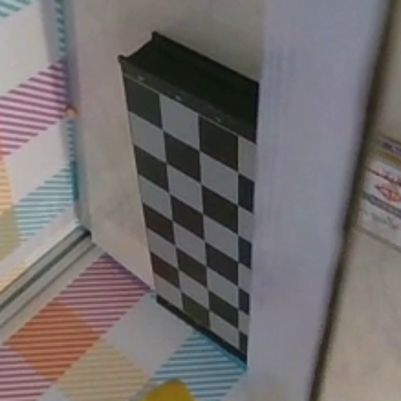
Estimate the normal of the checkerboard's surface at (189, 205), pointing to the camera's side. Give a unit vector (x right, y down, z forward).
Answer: x=-0.64, y=0.60, z=-0.49
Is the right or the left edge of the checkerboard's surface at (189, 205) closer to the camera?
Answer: The right edge.
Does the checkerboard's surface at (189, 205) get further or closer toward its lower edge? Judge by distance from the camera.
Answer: Further.
